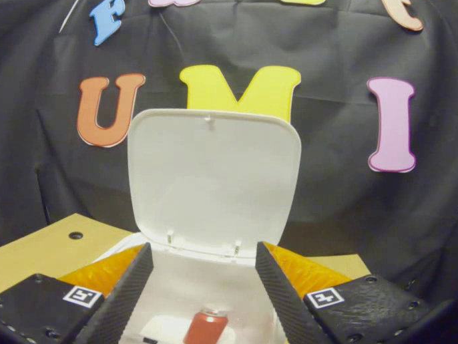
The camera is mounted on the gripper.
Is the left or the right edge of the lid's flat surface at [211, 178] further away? left
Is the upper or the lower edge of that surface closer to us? upper
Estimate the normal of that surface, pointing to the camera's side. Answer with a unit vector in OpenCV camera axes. x=-0.12, y=0.27, z=-0.95
